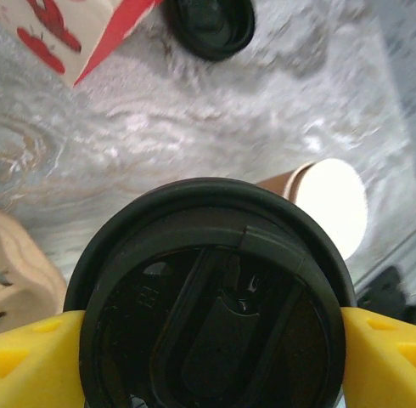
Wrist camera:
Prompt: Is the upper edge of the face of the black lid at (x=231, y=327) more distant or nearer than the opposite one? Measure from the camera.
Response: Nearer

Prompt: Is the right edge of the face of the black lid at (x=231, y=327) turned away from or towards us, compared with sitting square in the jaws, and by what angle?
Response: Away from us by 3°

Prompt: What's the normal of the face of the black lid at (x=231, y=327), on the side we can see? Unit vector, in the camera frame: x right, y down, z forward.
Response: x=0.04, y=0.10, z=-0.99

